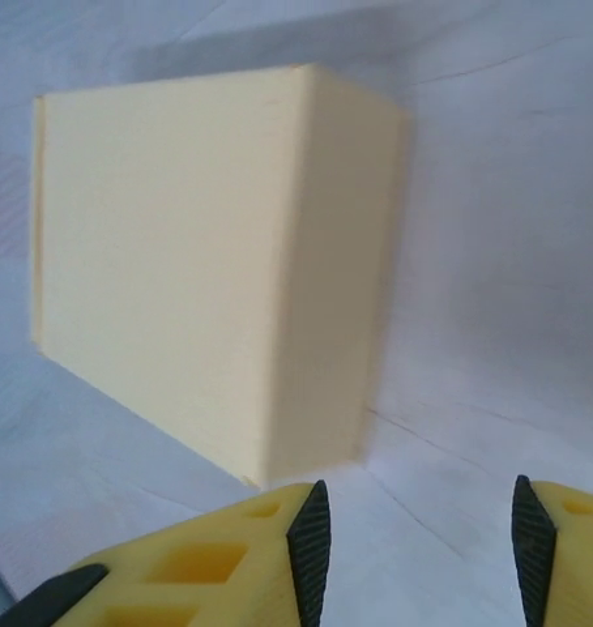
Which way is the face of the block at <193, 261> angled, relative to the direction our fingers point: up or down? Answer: up
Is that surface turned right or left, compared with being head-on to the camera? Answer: left
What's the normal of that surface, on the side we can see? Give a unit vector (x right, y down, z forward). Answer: [-0.74, 0.05, -0.68]
